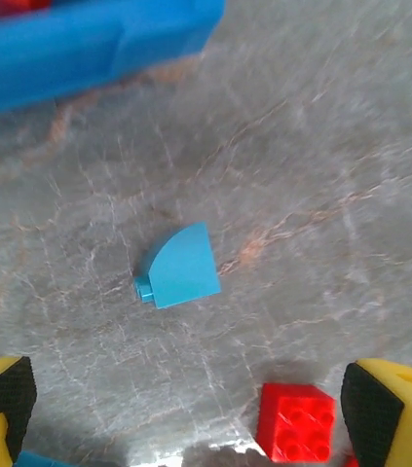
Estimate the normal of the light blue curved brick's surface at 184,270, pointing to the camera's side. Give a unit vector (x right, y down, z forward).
(0.27, -0.03, -0.96)
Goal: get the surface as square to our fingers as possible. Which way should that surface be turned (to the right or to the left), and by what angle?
Turn it 16° to the left
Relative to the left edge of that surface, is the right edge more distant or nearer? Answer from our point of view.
More distant
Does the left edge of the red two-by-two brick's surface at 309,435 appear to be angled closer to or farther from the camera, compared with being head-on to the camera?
Closer to the camera
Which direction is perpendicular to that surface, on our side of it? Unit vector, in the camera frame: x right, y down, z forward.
(0.23, -0.02, -0.97)
